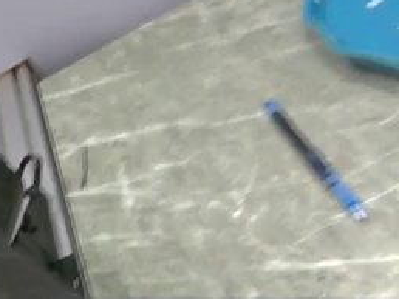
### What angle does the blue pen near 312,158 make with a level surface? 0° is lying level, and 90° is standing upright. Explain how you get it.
Ends: upper 265,102; lower 364,218
Axis, lower to upper (right, down, forward): (-0.35, -0.62, 0.71)
Up: (-0.32, -0.61, -0.73)
Result: 1 deg.

